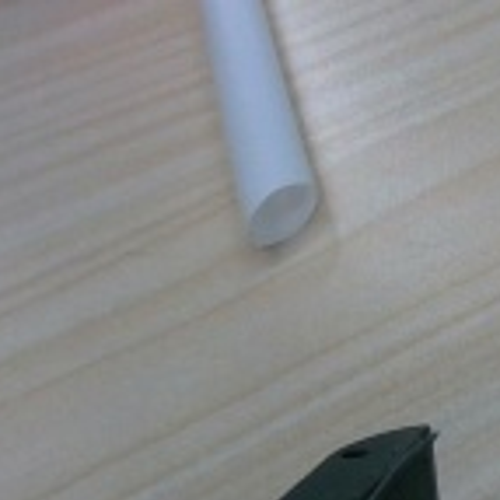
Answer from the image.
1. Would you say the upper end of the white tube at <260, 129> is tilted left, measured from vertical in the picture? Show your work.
Ends: upper <230, 0>; lower <287, 244>
Result: yep
